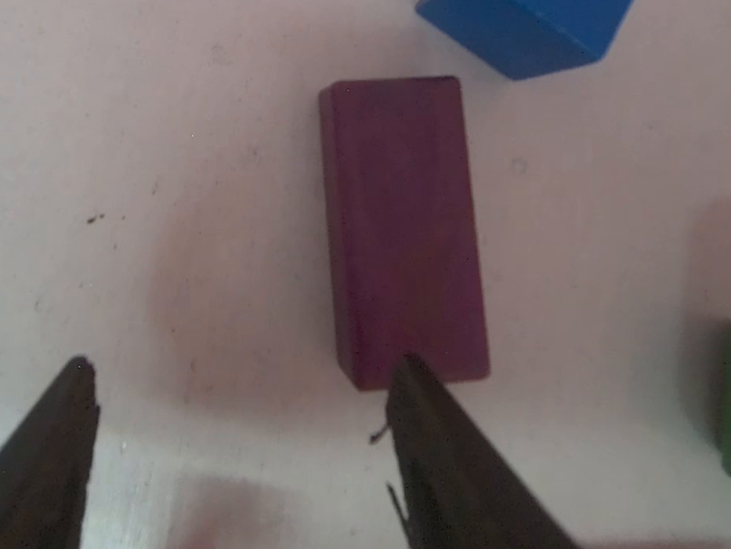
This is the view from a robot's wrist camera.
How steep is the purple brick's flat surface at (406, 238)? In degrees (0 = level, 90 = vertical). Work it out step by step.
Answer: Normal (right, down, forward): [0.32, 0.18, -0.93]
Up: [0.29, 0.18, -0.94]
Result: 2°.
